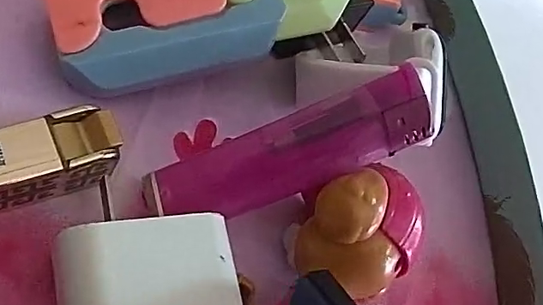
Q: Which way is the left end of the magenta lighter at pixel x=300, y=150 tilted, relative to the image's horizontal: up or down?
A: Down
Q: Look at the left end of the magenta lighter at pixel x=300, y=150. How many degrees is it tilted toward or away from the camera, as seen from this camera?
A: Toward the camera by 3°
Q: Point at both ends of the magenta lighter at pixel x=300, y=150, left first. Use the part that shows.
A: x=148, y=208 and x=448, y=87
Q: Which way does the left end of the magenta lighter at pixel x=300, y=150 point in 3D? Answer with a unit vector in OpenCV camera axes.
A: x=-0.93, y=0.36, z=0.01
